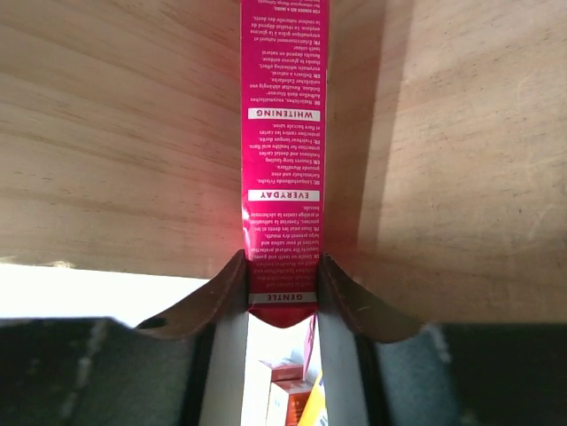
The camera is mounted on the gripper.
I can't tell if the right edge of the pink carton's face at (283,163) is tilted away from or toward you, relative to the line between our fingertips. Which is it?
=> away
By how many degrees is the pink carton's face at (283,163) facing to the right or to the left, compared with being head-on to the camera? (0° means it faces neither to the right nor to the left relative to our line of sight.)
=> right by 7 degrees
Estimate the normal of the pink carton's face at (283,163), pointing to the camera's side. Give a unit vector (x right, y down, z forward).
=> x=0.12, y=0.09, z=-0.99
